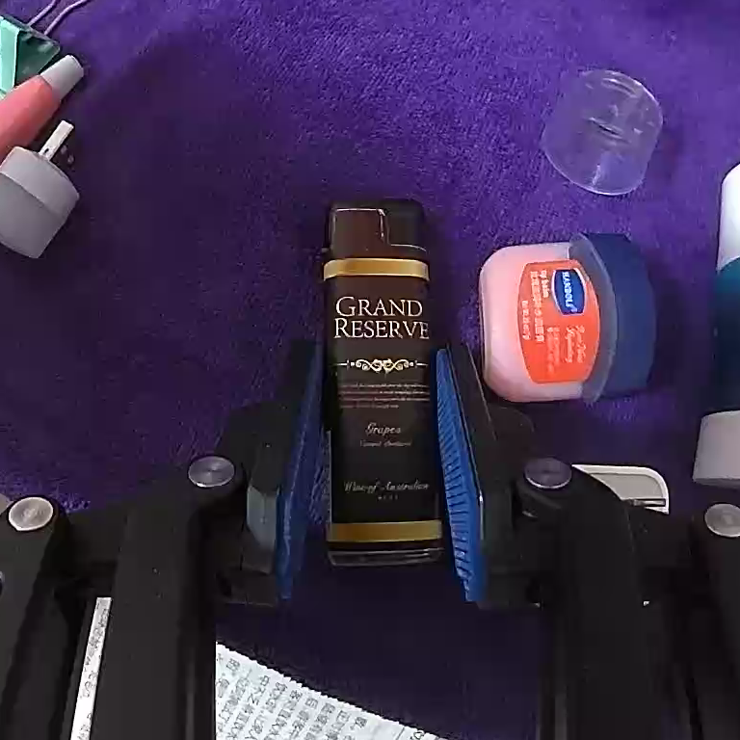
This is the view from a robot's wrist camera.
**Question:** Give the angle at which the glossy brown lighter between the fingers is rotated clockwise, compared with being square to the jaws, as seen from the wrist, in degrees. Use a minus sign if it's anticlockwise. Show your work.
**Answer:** Ends: upper 377,201; lower 384,566
Axis, lower to upper (right, down, forward): [-0.02, -0.99, 0.15]
Fingers: [0.01, -0.51, 0.86]
Result: -2

